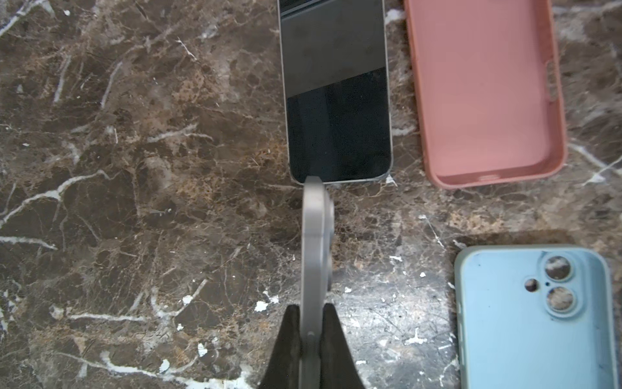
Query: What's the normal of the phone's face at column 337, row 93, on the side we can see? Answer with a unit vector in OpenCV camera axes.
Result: [-0.17, 0.02, -0.99]
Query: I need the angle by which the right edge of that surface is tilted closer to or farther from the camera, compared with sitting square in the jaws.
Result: Closer by 10 degrees
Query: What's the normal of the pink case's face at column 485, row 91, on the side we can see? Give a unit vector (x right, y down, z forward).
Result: [-0.16, 0.01, -0.99]
